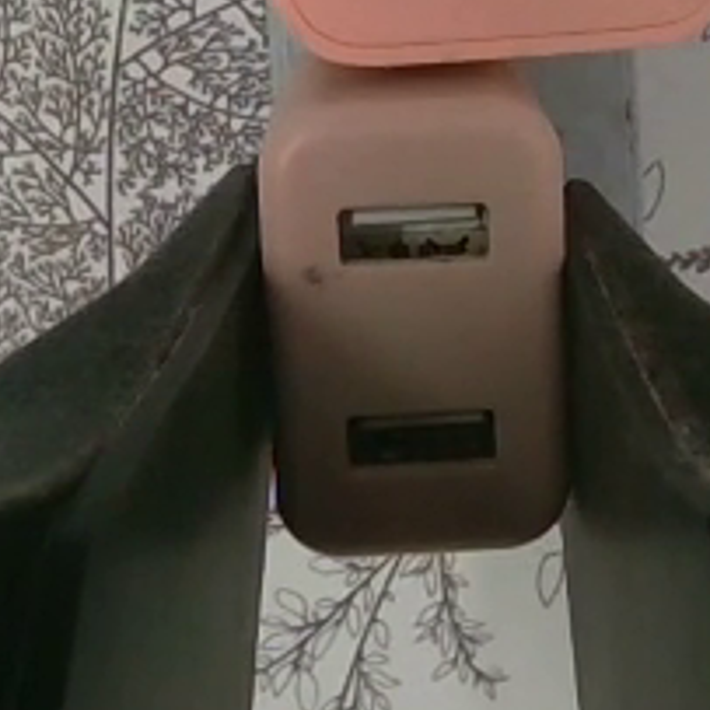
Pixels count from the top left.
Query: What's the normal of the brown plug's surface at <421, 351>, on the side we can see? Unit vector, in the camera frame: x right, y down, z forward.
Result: (-0.01, 0.39, -0.92)
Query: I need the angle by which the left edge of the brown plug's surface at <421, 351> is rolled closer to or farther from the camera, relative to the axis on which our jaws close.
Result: 3 degrees closer
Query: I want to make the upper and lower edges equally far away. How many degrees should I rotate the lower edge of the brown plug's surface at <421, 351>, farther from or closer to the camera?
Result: Turn it 23 degrees closer to the camera
